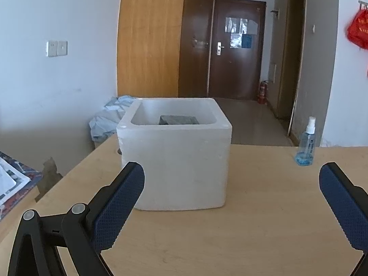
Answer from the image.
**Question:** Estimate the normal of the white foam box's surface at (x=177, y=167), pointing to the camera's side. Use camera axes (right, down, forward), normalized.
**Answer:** x=-0.03, y=0.42, z=-0.91

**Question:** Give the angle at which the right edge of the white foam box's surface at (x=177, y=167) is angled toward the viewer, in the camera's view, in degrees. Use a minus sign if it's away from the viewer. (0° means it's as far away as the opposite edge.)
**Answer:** 4

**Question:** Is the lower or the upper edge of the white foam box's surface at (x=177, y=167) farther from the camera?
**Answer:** the lower edge

